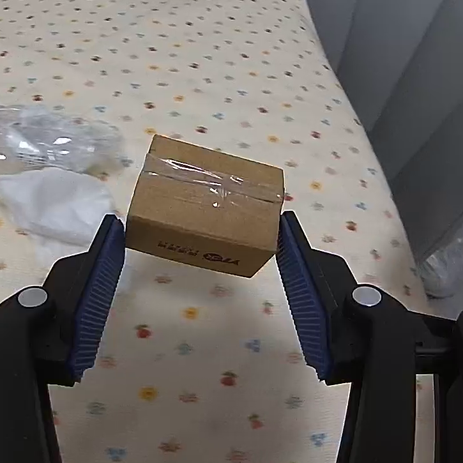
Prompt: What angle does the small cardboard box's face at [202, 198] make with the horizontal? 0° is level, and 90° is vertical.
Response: 11°

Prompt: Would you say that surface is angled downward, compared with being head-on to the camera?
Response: no

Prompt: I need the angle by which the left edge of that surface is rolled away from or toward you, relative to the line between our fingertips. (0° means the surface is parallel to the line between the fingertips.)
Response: 8° toward me

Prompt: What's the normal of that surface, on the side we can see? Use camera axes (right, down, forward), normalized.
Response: [0.23, -0.40, -0.89]

